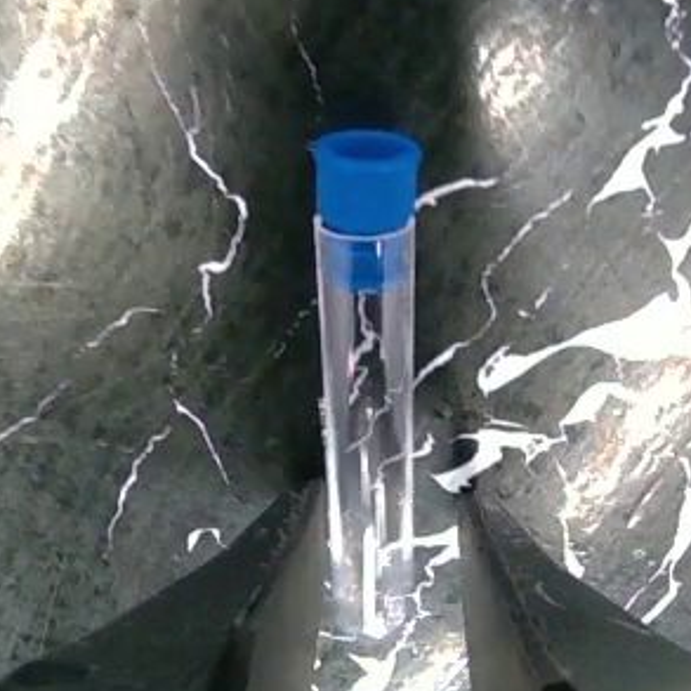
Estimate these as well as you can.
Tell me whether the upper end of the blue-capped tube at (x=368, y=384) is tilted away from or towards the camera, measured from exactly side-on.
Towards the camera

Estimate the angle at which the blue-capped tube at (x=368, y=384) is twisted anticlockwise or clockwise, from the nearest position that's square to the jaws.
0°

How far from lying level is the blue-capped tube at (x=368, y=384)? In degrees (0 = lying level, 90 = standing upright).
9°

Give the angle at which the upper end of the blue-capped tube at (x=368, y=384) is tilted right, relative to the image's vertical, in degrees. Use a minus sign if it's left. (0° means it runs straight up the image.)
-1

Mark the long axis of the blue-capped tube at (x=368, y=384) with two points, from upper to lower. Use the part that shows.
(x=365, y=130) and (x=371, y=638)

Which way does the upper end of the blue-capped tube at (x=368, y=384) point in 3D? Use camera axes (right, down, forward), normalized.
[-0.02, -0.78, -0.62]

